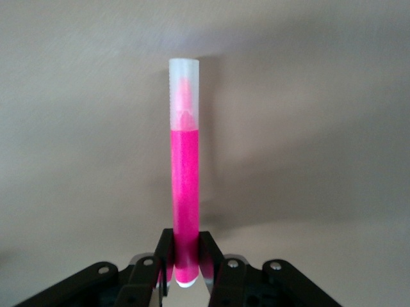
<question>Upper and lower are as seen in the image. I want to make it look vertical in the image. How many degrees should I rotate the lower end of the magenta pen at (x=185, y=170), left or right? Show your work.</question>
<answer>Ends: lower (x=186, y=287); upper (x=184, y=58)
Result: Turn it left by 1 degree.</answer>
